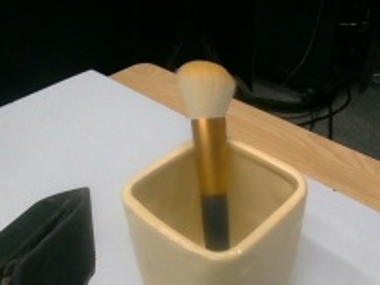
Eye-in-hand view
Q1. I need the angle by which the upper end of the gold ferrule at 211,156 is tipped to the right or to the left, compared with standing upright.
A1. 3° left

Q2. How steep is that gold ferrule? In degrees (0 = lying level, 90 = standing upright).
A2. 57°

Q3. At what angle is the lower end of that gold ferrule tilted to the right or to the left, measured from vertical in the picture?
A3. 4° right

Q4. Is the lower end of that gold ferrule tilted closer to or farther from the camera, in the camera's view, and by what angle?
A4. 5° farther

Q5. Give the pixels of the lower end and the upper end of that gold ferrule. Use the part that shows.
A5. 214,194 and 209,118

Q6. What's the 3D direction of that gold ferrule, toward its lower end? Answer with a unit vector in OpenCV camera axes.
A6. x=0.08, y=1.00, z=0.04

